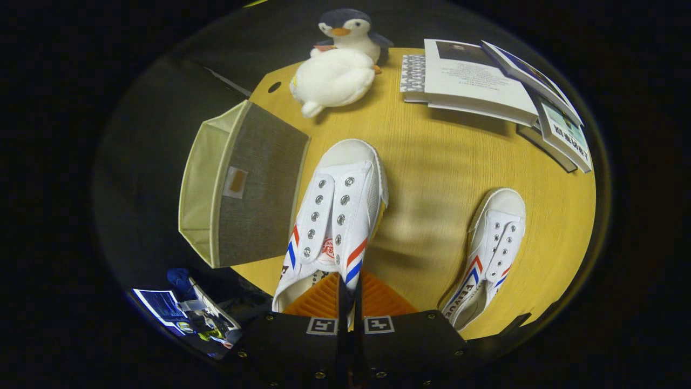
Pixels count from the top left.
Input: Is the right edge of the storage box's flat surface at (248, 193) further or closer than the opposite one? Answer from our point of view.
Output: Further
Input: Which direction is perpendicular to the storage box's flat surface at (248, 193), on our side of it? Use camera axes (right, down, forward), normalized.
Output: (0.93, 0.11, -0.35)
